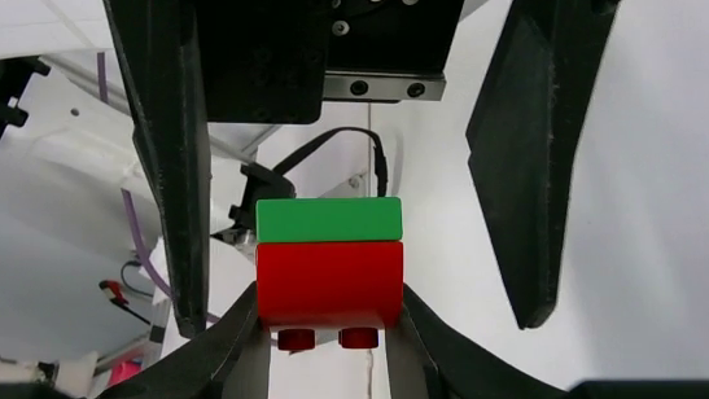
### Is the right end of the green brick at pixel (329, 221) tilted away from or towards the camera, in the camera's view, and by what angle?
2 degrees towards

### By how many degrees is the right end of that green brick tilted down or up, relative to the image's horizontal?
0 degrees

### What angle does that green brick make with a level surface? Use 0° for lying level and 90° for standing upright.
46 degrees

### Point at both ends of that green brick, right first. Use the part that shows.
(401, 220) and (257, 221)

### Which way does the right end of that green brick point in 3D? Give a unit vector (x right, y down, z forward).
x=1.00, y=0.00, z=0.01

